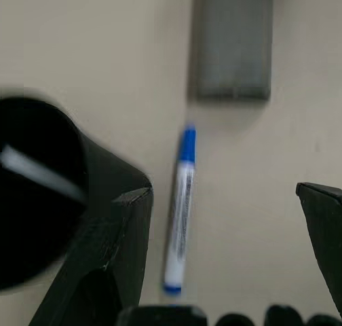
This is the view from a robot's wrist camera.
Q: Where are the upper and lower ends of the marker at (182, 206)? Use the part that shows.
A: (190, 125) and (172, 294)
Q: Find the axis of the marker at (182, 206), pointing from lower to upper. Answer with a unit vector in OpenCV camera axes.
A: [0.11, -0.99, 0.05]
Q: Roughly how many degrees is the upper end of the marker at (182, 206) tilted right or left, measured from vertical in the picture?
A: 6 deg right
